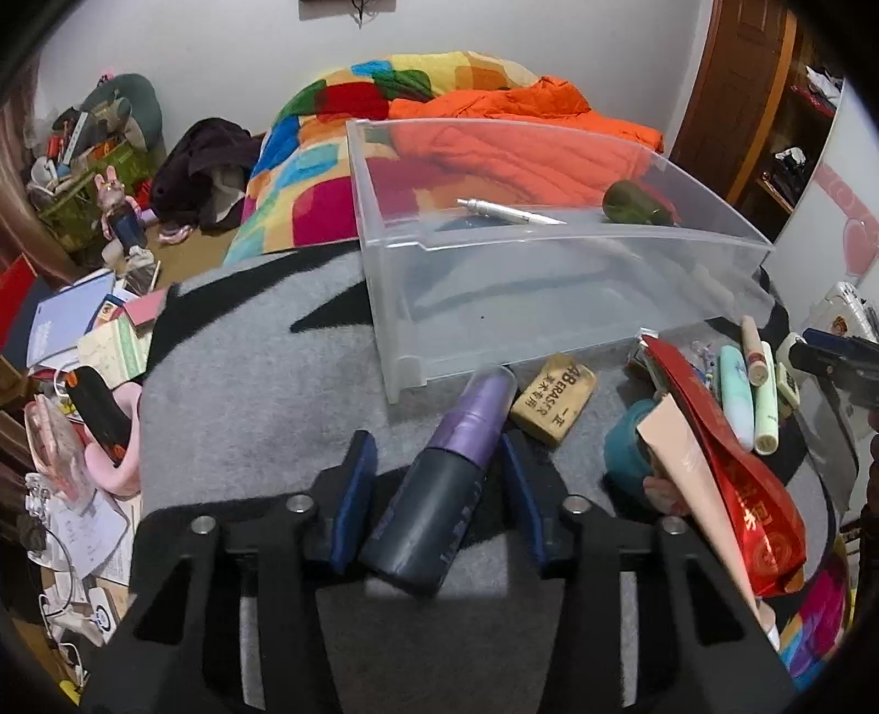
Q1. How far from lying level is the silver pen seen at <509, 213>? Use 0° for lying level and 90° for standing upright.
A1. 3 degrees.

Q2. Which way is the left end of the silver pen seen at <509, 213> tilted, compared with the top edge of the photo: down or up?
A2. Up.

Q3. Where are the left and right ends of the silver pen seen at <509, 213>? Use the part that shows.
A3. <456, 203> and <562, 226>

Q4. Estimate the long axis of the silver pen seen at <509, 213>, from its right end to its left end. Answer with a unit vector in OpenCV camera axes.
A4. (-0.93, -0.28, 0.23)

